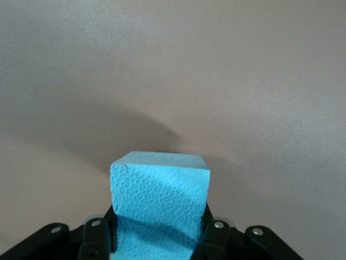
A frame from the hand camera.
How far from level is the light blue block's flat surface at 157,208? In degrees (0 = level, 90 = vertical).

7°

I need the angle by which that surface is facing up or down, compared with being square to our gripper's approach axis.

down by 2°

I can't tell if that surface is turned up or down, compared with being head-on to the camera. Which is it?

down

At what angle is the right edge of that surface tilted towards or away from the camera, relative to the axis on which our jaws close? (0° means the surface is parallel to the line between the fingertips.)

0°

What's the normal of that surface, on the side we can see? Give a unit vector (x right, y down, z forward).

[-0.02, 0.12, -0.99]

